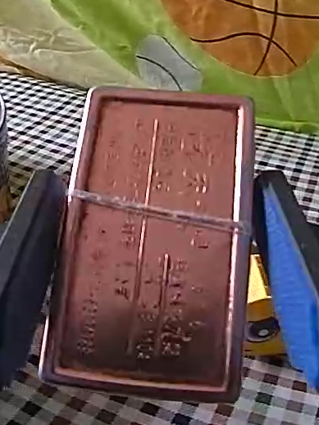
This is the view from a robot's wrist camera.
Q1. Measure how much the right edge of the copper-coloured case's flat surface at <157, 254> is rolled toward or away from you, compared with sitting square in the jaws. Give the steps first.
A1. Normal (right, down, forward): (-0.02, -0.31, -0.95)
Line between the fingertips: (1.00, 0.00, 0.01)
Result: Toward by 2 degrees

